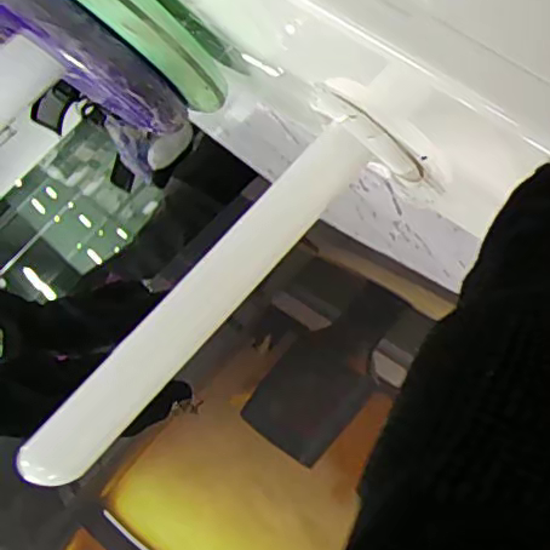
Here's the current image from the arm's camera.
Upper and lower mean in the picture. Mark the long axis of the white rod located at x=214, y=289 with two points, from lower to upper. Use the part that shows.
x=38, y=484 and x=361, y=130
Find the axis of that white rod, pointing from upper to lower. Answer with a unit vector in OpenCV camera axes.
[-0.60, 0.80, 0.05]
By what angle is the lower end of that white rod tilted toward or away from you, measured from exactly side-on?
Away by 6 degrees
